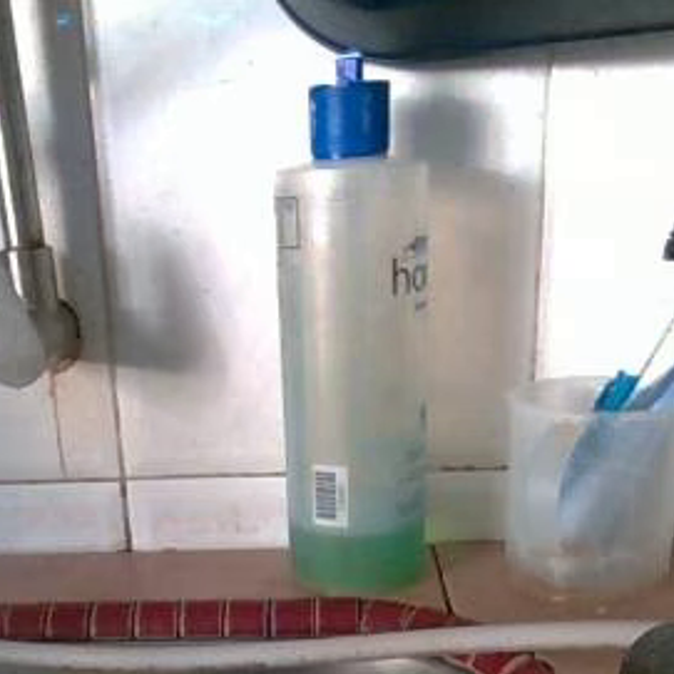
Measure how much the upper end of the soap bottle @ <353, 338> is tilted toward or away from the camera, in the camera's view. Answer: 5° toward
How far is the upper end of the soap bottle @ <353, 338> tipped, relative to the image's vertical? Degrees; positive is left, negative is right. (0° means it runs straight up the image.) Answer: 1
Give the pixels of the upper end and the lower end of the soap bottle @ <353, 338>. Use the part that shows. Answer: <349, 55> and <357, 590>
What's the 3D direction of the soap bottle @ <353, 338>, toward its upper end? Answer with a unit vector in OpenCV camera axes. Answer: x=-0.03, y=-1.00, z=-0.09
